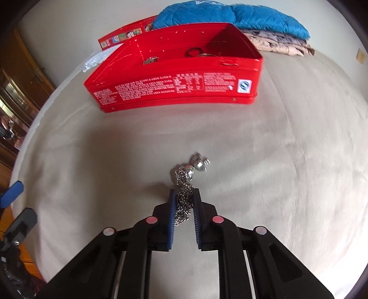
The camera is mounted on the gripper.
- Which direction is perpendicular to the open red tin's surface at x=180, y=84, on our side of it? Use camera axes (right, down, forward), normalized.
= (-0.10, 0.87, -0.48)
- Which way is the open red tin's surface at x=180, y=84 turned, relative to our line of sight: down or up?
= Down
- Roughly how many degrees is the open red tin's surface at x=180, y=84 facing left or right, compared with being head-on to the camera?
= 8° left
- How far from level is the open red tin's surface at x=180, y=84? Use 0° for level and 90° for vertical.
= 89°
